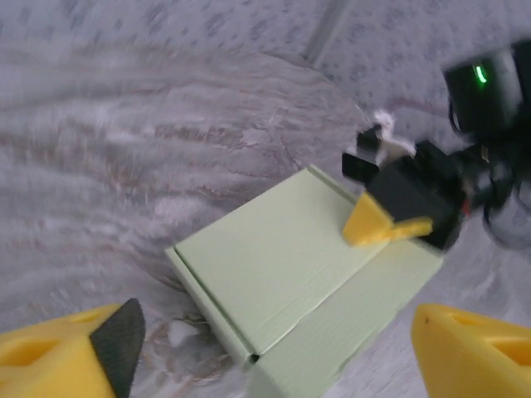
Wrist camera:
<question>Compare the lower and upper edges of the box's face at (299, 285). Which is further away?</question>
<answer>upper</answer>
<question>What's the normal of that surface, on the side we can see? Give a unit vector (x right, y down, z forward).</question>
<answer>x=0.04, y=-0.71, z=-0.71</answer>
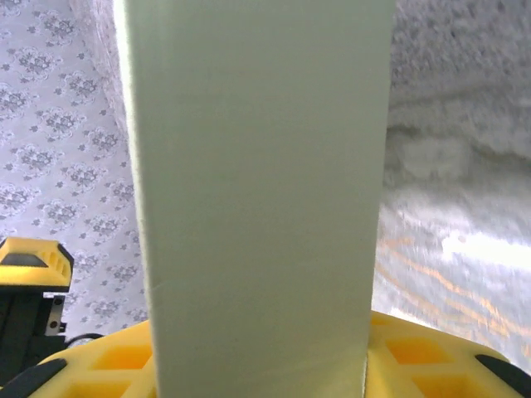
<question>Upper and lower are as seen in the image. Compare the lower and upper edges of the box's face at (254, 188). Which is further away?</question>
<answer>lower</answer>
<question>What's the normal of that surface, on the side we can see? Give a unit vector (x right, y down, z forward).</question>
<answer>x=0.26, y=0.20, z=-0.94</answer>
